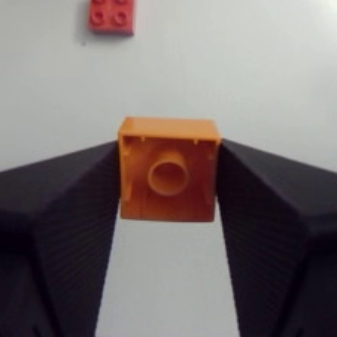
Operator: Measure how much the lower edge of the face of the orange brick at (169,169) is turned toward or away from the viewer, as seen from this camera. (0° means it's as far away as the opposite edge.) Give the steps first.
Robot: Normal (right, down, forward): (-0.02, 0.41, -0.91)
Result: Away from the viewer by 24°.
